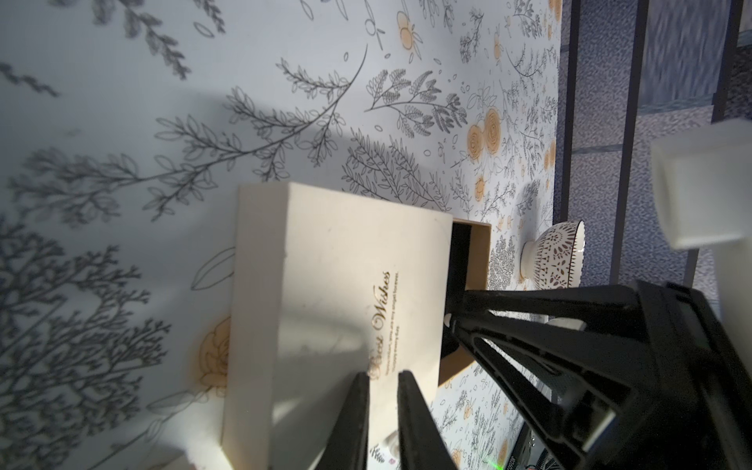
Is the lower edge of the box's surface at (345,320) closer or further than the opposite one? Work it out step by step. Normal (right, down, forward): [0.72, 0.10, -0.69]
Result: further
